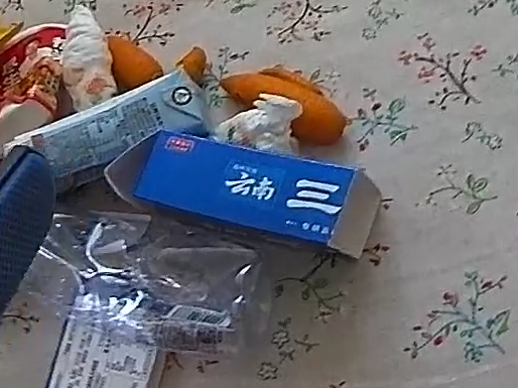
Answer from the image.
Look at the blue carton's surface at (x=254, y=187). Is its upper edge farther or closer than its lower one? farther
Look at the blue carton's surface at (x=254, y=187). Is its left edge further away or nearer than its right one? further away
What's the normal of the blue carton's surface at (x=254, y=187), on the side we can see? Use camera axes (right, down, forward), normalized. [-0.25, -0.36, -0.90]
